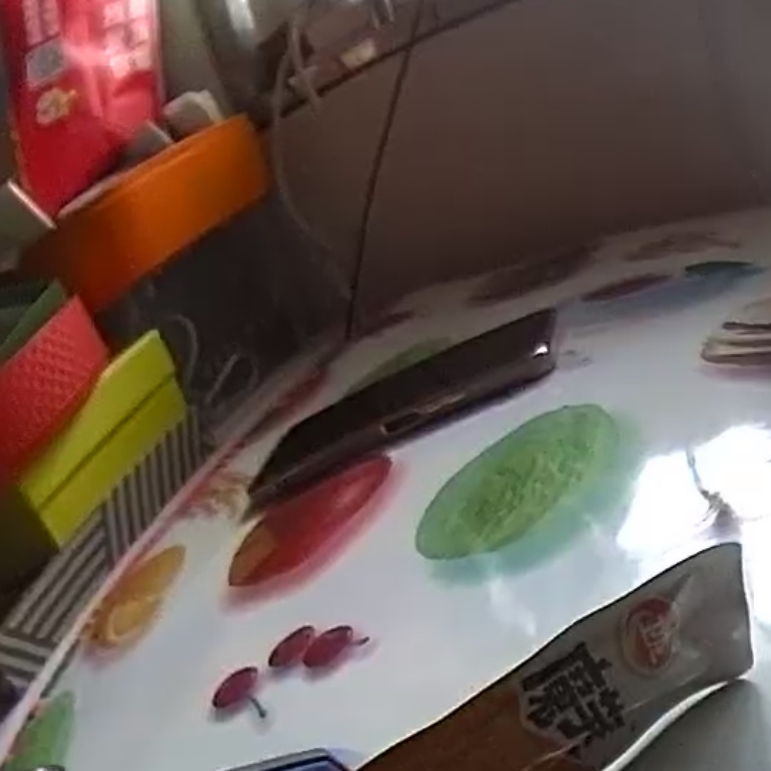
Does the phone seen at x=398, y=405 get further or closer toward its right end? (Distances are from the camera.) closer
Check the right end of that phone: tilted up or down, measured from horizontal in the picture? up
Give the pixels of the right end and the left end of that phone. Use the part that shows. x=562, y=333 and x=242, y=491
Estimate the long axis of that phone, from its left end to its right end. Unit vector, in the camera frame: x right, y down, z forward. [0.87, -0.38, -0.30]
